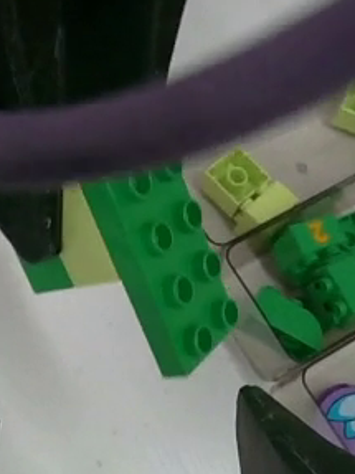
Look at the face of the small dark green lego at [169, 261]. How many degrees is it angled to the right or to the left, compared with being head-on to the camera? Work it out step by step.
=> Normal (right, down, forward): x=0.70, y=-0.16, z=-0.70
Result: right by 44°
